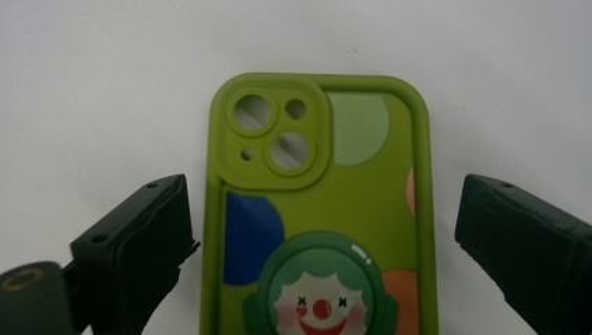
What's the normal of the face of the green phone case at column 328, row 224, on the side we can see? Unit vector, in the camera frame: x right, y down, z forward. x=0.03, y=-0.09, z=-1.00
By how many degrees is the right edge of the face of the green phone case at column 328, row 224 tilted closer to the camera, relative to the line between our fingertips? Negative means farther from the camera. -1
